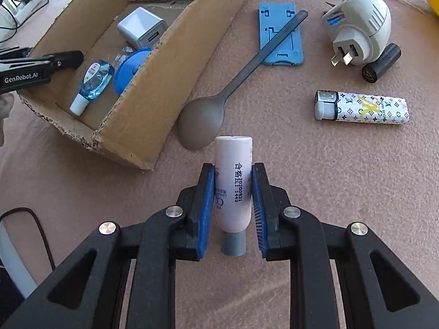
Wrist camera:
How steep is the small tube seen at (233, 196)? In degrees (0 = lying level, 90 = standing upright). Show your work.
Ends: upper (233, 136); lower (234, 256)
Axis, lower to upper (right, down, forward): x=-0.02, y=-0.96, z=-0.26
Up: x=-0.16, y=-0.21, z=-0.96
Result: 27 deg
